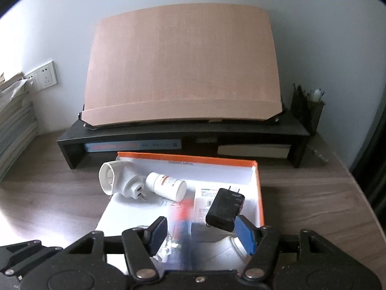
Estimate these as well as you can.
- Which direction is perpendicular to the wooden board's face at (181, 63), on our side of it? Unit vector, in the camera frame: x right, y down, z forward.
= [-0.06, -0.01, -1.00]
